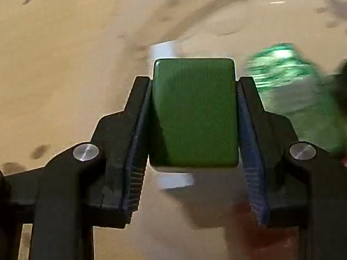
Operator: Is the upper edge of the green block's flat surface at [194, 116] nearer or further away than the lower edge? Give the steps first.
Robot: Normal (right, down, forward): (-0.09, -0.16, -0.98)
Result: further away
